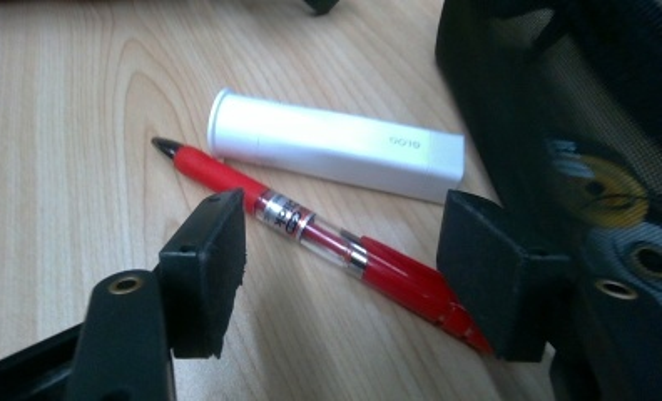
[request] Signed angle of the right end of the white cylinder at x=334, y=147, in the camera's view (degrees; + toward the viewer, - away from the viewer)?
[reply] 3
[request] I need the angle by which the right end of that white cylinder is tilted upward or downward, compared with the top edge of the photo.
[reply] 11° downward
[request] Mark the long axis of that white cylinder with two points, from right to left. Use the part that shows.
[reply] x=463, y=172 and x=208, y=123
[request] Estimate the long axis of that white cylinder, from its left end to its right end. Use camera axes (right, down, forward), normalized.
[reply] (0.98, 0.20, -0.03)
